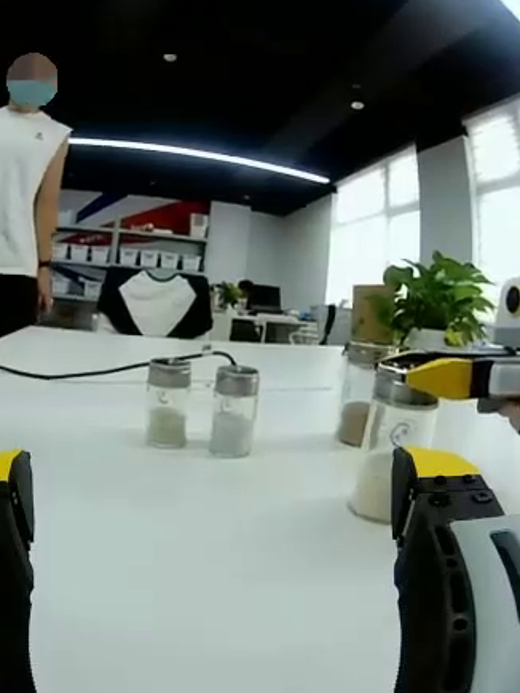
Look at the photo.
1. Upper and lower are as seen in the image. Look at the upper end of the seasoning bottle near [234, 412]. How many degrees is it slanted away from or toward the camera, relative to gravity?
away by 2 degrees
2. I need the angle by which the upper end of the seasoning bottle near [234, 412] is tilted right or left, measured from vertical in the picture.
right by 8 degrees
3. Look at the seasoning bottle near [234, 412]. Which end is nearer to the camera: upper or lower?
upper
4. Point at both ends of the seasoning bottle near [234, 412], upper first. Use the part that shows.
[240, 366] and [228, 457]
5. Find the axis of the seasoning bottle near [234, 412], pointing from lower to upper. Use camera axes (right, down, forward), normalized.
x=0.12, y=-0.99, z=-0.10
